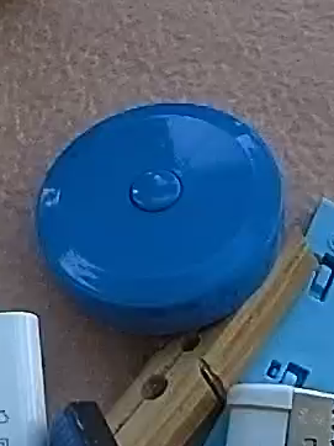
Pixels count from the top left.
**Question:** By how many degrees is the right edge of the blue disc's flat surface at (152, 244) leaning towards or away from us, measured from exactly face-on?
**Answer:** 8° towards us

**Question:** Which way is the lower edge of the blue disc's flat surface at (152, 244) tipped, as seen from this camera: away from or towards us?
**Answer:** Towards us

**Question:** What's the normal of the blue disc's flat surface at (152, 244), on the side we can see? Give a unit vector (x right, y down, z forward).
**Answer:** (-0.11, -0.49, -0.86)

